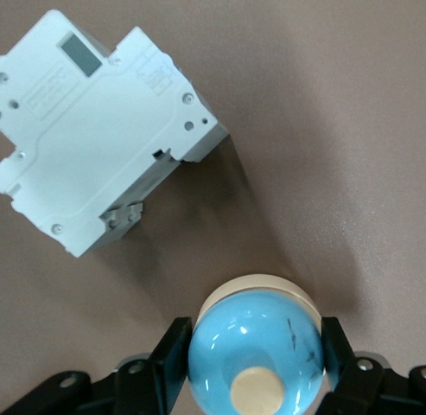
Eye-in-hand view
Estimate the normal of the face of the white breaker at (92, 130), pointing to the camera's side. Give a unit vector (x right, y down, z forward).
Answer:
[-0.16, 0.10, -0.98]
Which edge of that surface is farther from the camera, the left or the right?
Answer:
the left edge
